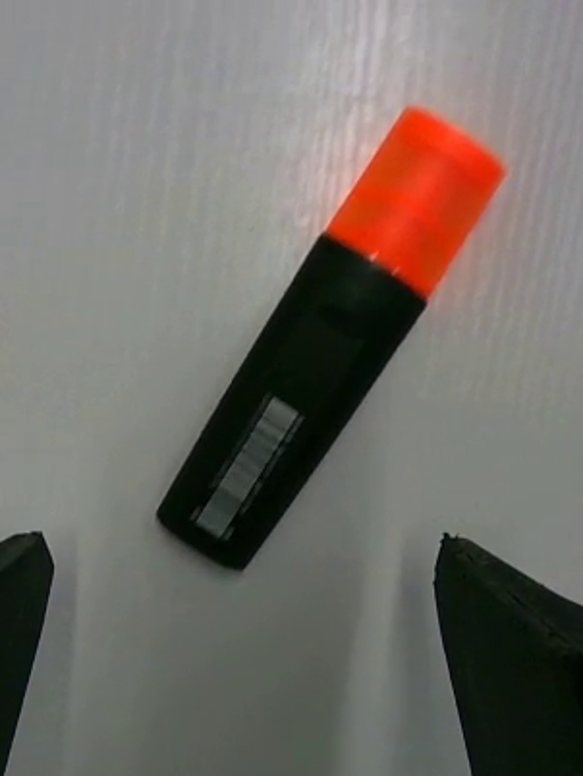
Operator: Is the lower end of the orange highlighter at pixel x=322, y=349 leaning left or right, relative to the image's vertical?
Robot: left
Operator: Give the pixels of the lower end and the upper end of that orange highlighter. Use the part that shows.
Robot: x=194, y=548 and x=462, y=132
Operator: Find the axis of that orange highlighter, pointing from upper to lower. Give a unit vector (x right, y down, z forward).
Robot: (-0.54, 0.84, 0.04)
